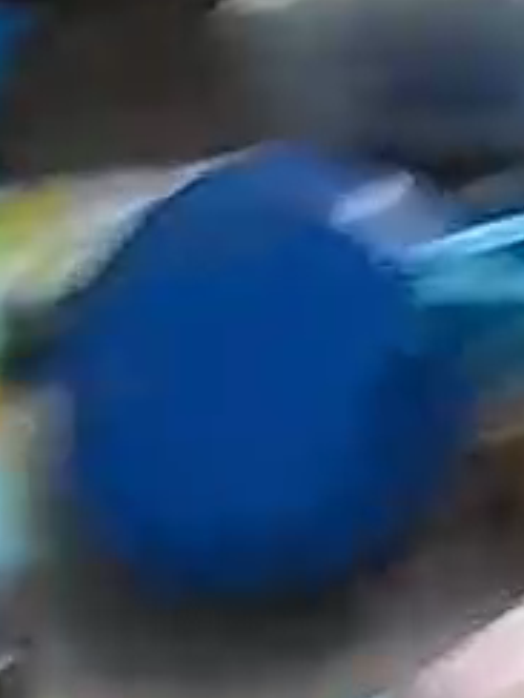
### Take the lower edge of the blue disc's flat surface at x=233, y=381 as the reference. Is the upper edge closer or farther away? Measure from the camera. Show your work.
Normal (right, down, forward): (-0.21, -0.38, -0.90)
Result: Farther away

